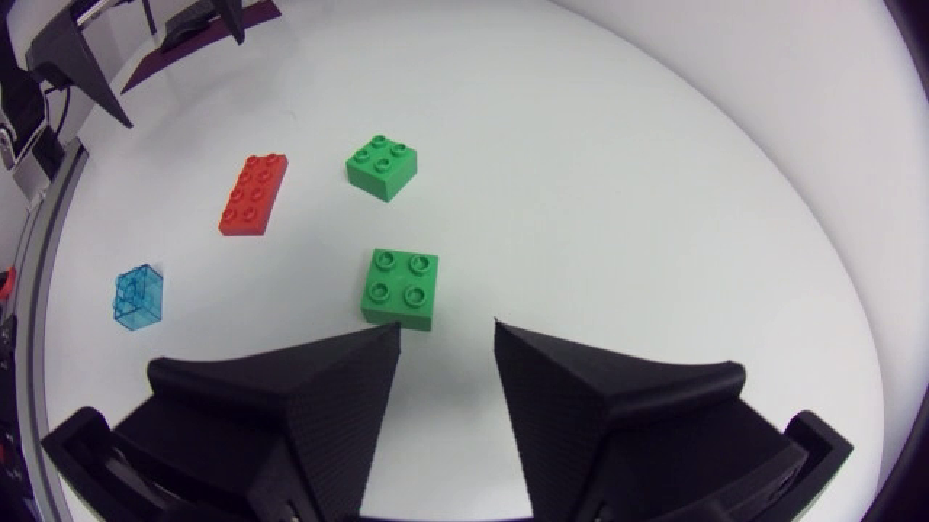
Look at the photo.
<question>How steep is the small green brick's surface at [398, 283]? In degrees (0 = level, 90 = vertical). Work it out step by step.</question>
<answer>Normal (right, down, forward): [0.10, -0.50, -0.86]
Up: [0.10, -0.51, -0.85]
Result: 0°</answer>
